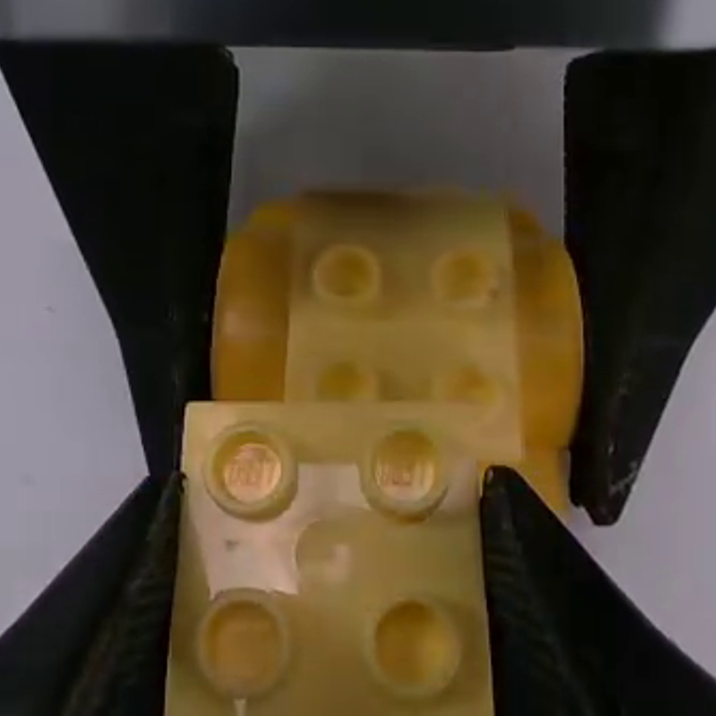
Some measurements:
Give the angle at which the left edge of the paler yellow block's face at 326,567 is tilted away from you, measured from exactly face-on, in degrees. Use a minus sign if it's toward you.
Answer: 0
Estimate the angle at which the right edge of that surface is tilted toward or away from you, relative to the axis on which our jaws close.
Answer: Away from me by 1 degree.
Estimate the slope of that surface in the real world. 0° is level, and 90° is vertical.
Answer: 2 degrees.
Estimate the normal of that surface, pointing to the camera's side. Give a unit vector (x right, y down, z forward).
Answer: (0.04, -0.26, -0.97)
